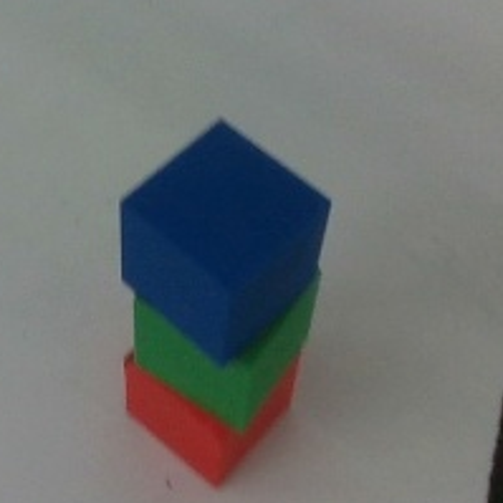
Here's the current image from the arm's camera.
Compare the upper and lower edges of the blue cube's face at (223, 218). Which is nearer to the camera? The lower edge.
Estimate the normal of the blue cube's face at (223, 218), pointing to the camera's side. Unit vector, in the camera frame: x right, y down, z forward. (0.08, -0.50, -0.86)
